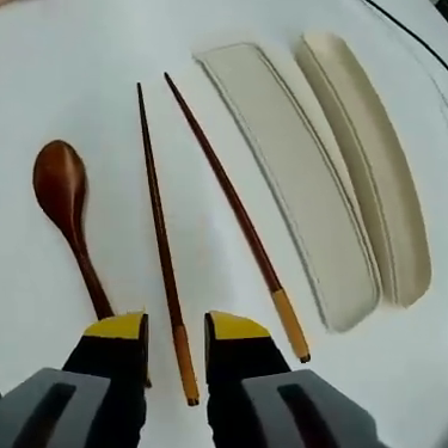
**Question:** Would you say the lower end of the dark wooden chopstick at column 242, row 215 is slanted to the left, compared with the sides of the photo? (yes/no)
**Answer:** No.

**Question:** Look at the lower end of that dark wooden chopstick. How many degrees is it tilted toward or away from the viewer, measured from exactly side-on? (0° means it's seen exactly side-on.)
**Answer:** Toward by 3°.

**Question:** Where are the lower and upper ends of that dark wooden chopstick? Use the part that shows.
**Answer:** column 304, row 362 and column 163, row 74

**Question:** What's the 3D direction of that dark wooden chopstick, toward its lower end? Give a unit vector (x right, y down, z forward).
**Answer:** (0.44, 0.90, -0.03)

